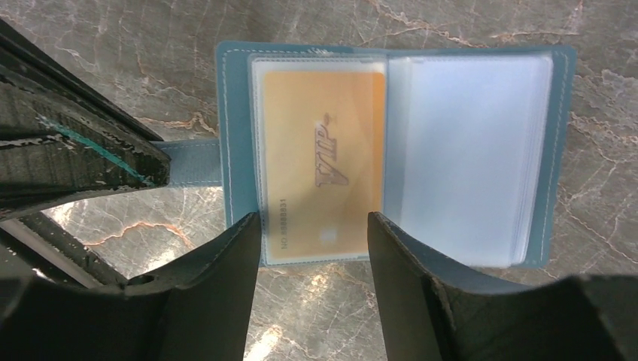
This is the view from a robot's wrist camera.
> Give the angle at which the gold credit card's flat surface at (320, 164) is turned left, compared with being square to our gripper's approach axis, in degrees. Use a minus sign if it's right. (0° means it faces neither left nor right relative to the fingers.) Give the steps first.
Normal (right, down, forward): [0.13, 0.22, -0.97]
Fingers: [0.00, -0.77, 0.64]
Result: -9
